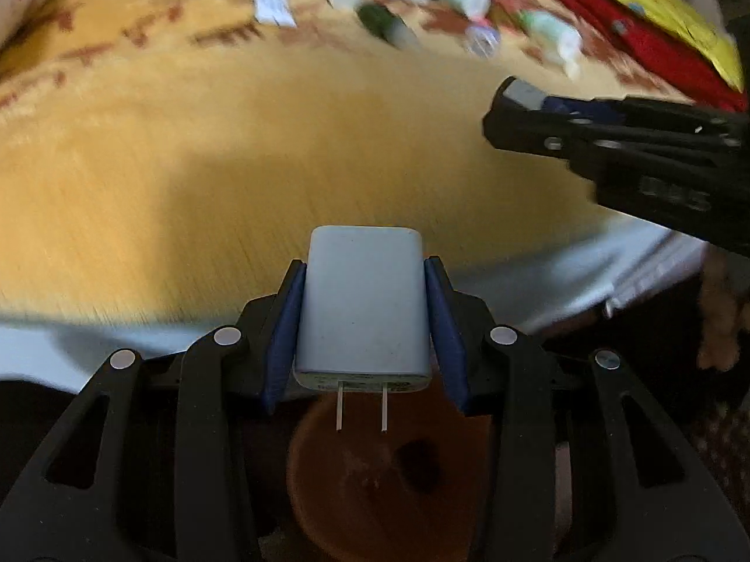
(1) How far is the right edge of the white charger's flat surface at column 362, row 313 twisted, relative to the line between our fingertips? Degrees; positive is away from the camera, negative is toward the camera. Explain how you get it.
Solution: Normal (right, down, forward): [0.06, -0.51, -0.86]
Line between the fingertips: [1.00, 0.00, 0.03]
Result: 2
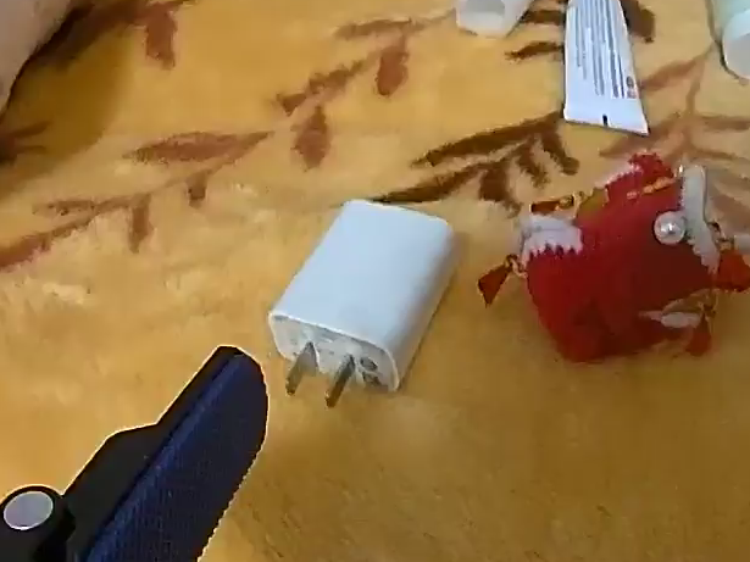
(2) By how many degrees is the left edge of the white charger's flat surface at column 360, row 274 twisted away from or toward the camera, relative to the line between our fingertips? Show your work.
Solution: Normal (right, down, forward): [-0.09, -0.68, -0.72]
Line between the fingertips: [0.97, 0.03, -0.24]
Result: Toward by 4 degrees.
